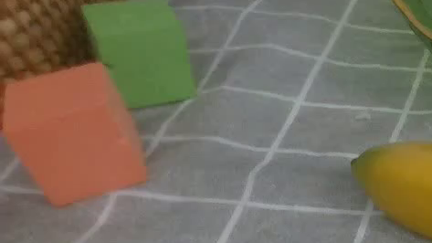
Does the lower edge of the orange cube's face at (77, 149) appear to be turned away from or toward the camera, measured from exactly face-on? away
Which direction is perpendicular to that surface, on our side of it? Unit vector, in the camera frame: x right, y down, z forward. [0.28, 0.51, -0.81]
